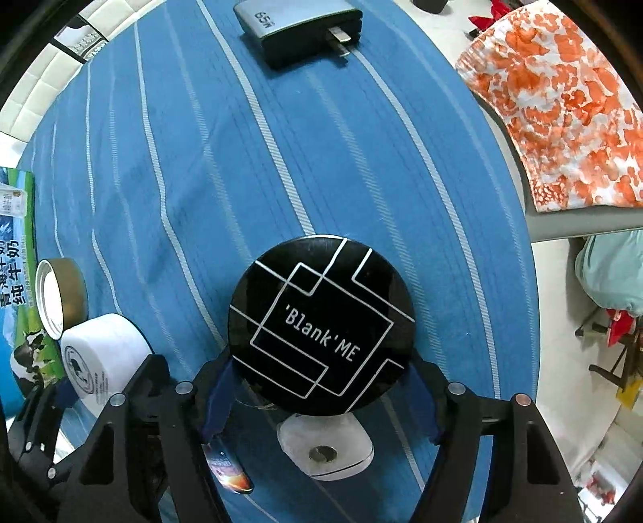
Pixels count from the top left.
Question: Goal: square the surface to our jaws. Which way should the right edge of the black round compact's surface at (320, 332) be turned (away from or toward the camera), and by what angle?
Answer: 0°.

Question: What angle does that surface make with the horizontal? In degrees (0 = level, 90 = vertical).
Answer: 3°.

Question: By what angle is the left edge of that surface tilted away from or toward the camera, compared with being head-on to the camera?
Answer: 0°.

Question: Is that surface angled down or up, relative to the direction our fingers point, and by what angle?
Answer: 11° up.

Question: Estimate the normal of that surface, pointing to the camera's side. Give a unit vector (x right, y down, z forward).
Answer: x=0.01, y=0.02, z=-1.00

